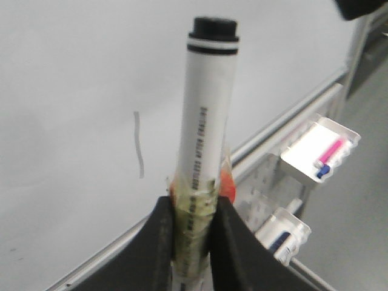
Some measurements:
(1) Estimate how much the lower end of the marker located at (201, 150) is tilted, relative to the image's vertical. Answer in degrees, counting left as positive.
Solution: 6
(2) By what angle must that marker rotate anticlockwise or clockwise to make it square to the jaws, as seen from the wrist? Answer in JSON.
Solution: {"turn": "anticlockwise", "degrees": 3}
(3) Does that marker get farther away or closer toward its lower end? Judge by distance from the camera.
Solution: farther away
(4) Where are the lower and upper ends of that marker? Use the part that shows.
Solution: (185, 290) and (215, 17)
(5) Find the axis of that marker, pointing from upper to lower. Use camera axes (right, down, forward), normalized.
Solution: (-0.09, 0.90, 0.42)
